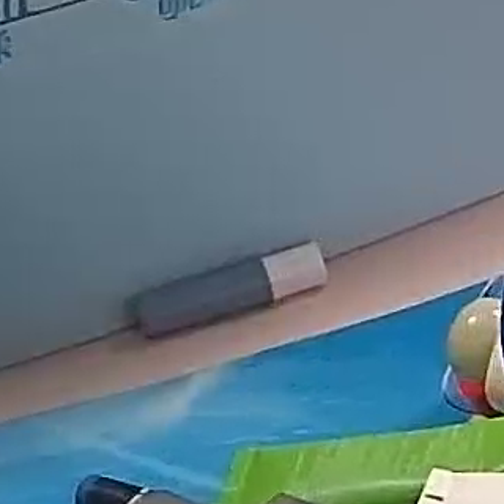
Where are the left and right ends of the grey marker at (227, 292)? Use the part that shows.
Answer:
(128, 322) and (325, 260)
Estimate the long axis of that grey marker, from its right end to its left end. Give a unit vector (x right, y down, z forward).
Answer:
(-0.95, 0.30, -0.12)
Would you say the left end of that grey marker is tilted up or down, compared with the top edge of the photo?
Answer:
Down.
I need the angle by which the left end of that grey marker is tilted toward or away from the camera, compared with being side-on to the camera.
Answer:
5 degrees toward.
